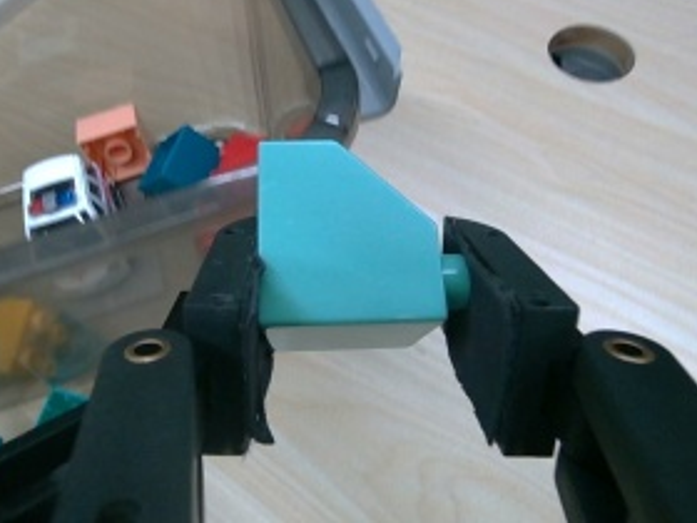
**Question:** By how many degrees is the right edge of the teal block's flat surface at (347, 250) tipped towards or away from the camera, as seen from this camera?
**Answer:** Away from the camera by 4 degrees.

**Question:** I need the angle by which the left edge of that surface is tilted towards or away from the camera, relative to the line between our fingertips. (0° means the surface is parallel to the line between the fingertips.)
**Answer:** Away from the camera by 1 degree.

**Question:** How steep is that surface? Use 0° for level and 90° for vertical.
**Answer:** 9 degrees.

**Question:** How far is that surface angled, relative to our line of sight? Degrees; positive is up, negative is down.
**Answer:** 20

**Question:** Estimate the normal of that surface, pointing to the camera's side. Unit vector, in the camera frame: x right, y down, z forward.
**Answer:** [0.06, -0.32, -0.94]

